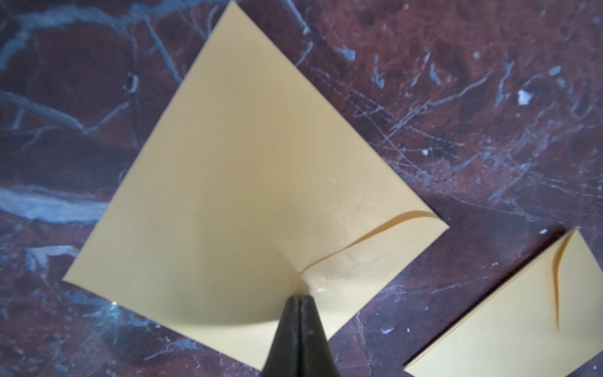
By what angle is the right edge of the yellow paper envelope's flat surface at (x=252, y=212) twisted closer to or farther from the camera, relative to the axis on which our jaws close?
6 deg farther from the camera
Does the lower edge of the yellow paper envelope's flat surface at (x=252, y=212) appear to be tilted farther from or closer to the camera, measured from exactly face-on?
farther from the camera
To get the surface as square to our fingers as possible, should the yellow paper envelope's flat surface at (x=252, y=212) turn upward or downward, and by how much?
turn it 8 deg downward
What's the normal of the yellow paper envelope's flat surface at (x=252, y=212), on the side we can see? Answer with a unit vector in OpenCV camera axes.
[0.12, 0.33, -0.94]
